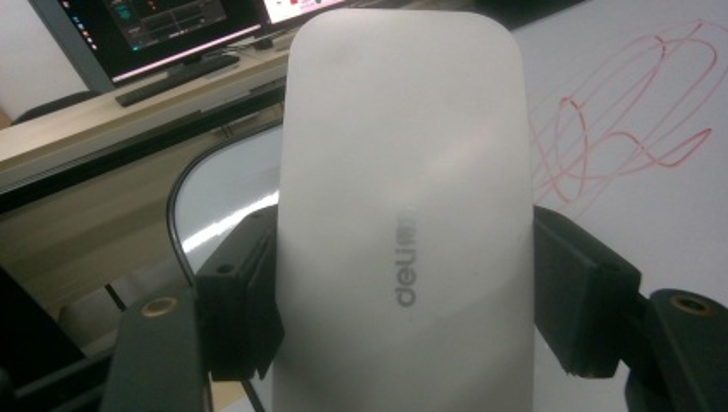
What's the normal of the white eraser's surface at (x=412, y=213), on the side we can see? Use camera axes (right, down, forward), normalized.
(0.01, -0.12, -0.99)
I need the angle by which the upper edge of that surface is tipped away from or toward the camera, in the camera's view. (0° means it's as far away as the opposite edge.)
6° away
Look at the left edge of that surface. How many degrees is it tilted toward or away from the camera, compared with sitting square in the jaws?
0°
